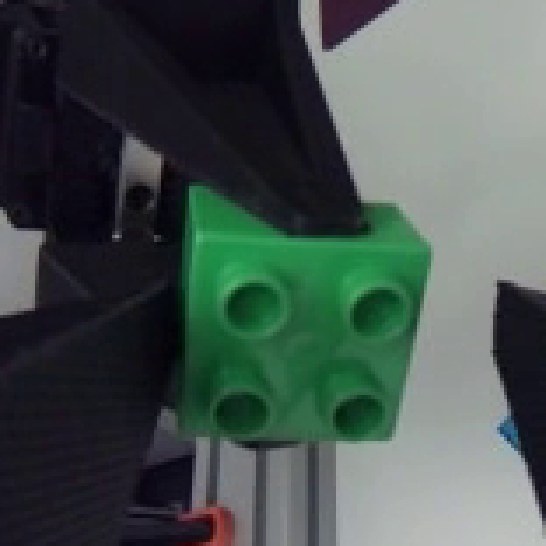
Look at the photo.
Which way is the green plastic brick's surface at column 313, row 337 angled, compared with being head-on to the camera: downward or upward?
down
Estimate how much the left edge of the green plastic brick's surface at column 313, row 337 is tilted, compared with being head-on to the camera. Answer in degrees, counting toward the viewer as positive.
3
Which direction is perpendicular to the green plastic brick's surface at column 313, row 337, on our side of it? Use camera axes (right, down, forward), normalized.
x=0.00, y=0.36, z=-0.93
